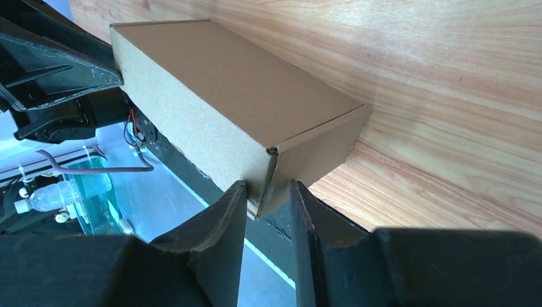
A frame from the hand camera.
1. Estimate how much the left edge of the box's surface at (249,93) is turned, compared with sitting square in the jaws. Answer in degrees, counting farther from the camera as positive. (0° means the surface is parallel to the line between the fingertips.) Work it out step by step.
Normal (right, down, forward): [0.19, -0.76, -0.62]
Line between the fingertips: [1.00, -0.01, -0.01]
Result: -11
